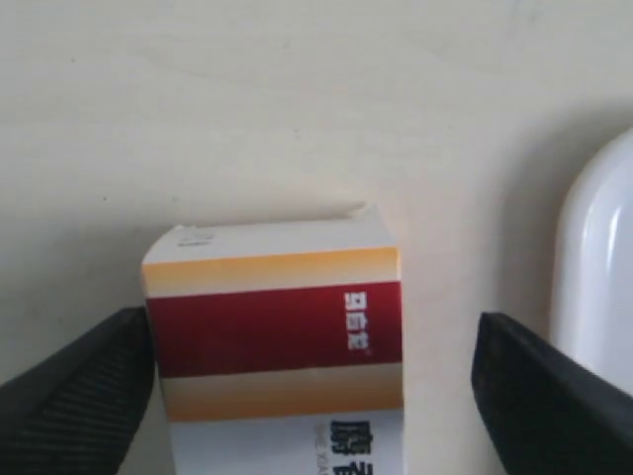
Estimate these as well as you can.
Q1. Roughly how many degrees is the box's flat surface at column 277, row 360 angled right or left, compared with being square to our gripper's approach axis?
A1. 0°.

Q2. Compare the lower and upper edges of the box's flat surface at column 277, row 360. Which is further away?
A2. The lower edge.

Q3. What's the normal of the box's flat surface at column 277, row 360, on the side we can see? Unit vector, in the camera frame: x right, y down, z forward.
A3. (0.00, 0.28, -0.96)

